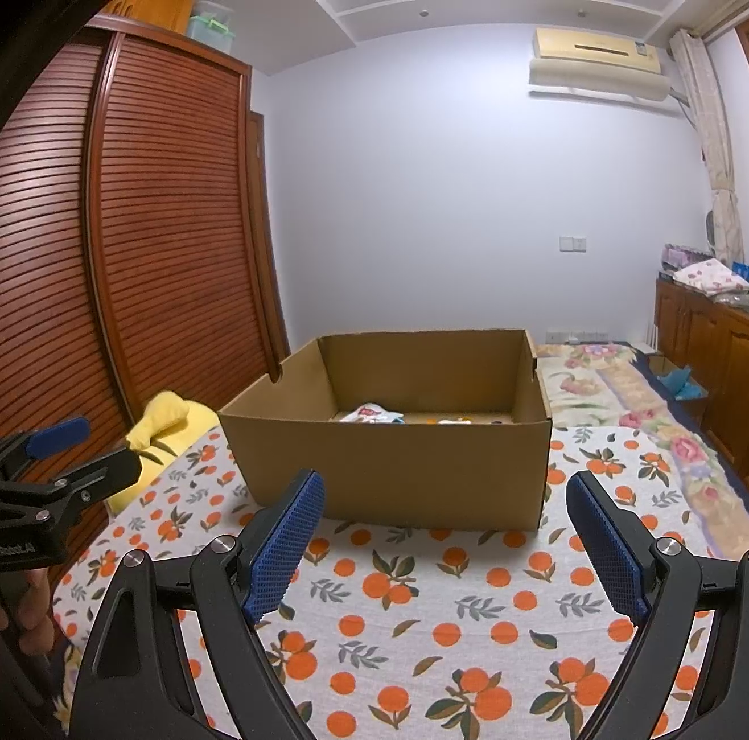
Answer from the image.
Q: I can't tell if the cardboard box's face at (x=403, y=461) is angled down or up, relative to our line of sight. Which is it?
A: down
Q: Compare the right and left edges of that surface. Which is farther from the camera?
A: the left edge
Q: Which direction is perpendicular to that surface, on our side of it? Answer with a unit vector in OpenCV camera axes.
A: [-0.30, 0.44, -0.85]
